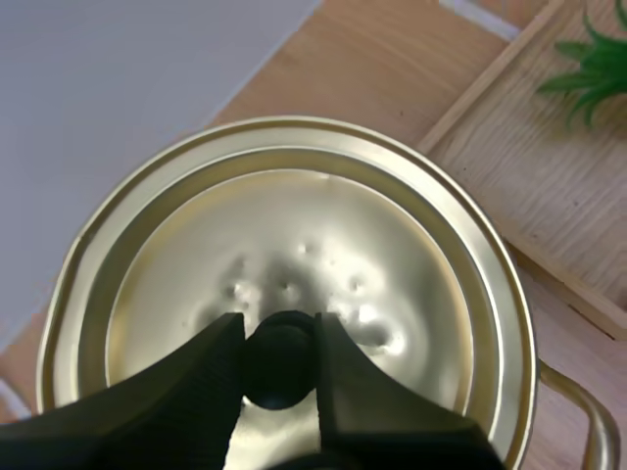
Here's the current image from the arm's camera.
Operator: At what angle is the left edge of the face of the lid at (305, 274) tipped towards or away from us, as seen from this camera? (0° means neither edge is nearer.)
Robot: Away from us by 3°.
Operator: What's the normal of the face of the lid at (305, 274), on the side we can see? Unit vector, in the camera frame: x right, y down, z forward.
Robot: x=-0.03, y=-0.11, z=-0.99
